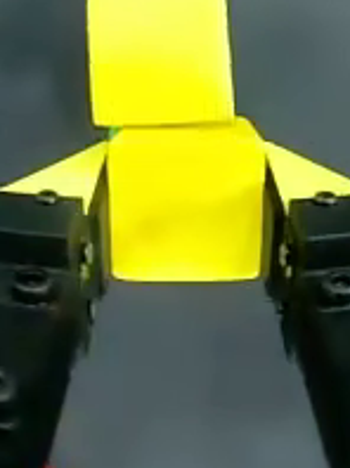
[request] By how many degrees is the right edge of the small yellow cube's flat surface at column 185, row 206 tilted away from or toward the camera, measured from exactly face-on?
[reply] Toward the camera by 3°
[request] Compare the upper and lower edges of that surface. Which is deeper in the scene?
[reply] The lower edge
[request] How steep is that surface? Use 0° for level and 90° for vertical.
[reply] 7°
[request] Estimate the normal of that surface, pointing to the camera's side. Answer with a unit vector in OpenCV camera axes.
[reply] (-0.06, 0.41, -0.91)
